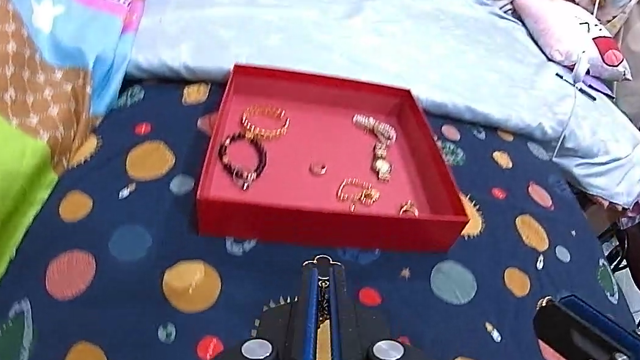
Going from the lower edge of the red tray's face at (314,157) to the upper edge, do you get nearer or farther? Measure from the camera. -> Farther.
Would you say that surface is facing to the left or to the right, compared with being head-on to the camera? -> To the right.
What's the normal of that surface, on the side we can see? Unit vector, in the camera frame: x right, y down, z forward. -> [0.20, -0.71, -0.68]
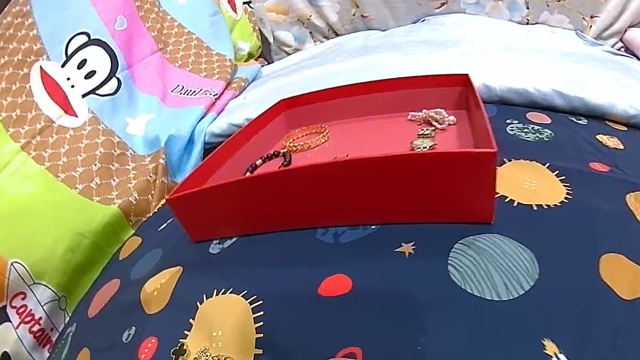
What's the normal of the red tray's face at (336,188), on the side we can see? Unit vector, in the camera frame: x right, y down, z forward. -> [-0.29, 0.53, -0.80]
